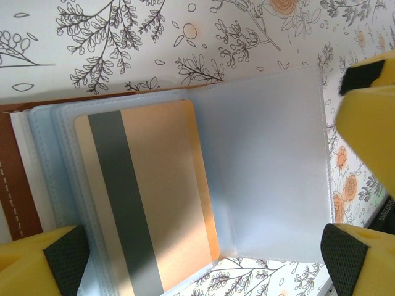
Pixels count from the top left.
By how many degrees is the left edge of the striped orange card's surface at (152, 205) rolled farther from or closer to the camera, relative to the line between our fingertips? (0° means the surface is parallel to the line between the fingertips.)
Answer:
Closer by 37 degrees
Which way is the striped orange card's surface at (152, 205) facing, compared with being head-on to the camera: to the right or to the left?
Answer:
Right
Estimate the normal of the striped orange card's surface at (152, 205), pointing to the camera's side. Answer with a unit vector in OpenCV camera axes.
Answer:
x=0.58, y=-0.03, z=-0.81
